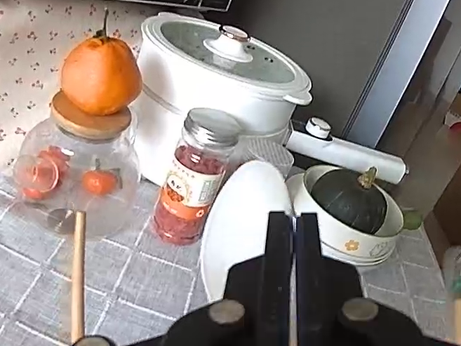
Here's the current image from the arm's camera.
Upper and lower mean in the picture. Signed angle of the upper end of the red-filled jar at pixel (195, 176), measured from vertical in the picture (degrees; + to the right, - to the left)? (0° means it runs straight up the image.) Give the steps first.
Ends: upper (219, 110); lower (171, 242)
Result: 20
